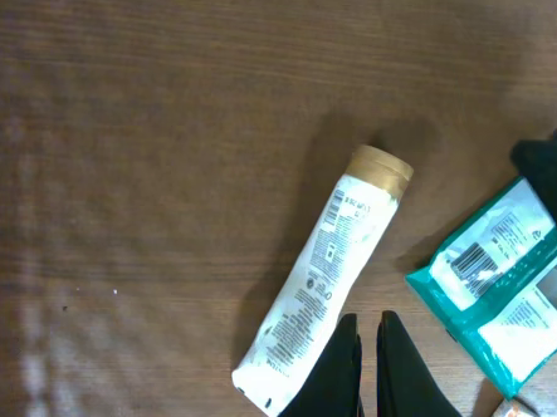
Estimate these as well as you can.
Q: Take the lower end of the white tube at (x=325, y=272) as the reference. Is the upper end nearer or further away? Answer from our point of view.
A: Nearer
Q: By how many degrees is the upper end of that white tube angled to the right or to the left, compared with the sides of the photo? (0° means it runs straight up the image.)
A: 27° to the right
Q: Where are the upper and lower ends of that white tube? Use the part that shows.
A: (x=386, y=153) and (x=256, y=409)
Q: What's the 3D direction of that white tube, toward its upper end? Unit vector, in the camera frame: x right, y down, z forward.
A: (0.44, -0.89, -0.13)
